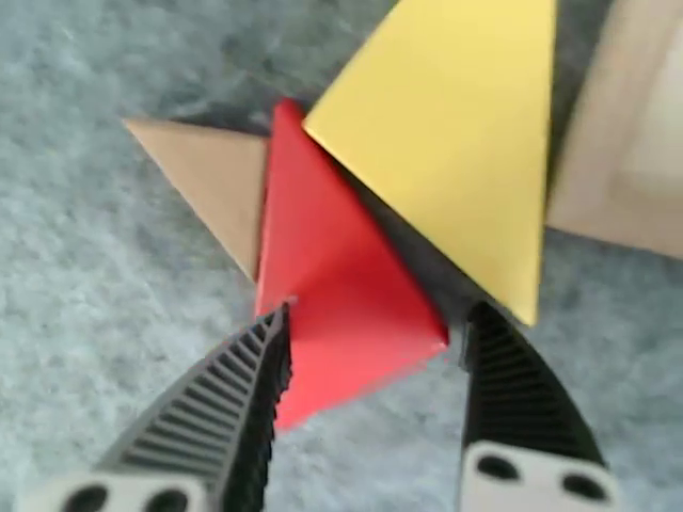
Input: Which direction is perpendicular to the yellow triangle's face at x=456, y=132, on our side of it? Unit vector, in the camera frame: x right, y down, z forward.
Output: x=-0.15, y=0.37, z=-0.92
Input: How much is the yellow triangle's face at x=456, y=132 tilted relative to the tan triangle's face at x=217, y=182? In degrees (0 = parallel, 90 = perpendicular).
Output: 2 deg
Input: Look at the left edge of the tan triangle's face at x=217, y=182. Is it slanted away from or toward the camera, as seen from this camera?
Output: away
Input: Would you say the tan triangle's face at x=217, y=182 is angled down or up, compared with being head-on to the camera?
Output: down
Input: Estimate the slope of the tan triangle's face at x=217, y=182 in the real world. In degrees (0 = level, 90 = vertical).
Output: 3 deg
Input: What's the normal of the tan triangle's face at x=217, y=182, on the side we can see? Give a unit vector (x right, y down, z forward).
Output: x=-0.11, y=0.37, z=-0.92
